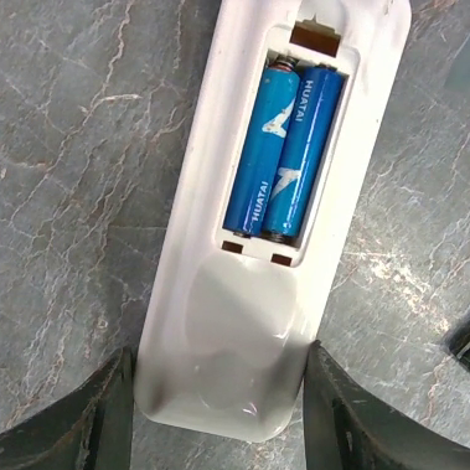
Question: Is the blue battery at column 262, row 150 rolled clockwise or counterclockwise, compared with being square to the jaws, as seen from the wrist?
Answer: clockwise

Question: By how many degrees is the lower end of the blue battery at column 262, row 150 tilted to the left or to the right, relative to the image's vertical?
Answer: 14 deg to the left

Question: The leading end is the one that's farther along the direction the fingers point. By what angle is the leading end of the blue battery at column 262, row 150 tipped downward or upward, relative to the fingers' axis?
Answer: 51 deg upward

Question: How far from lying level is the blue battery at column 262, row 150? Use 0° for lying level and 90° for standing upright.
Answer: 1 deg

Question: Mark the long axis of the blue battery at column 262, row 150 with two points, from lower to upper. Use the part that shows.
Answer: column 240, row 234 and column 285, row 56

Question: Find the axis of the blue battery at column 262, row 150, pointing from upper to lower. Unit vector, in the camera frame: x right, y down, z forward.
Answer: (-0.25, 0.97, 0.05)

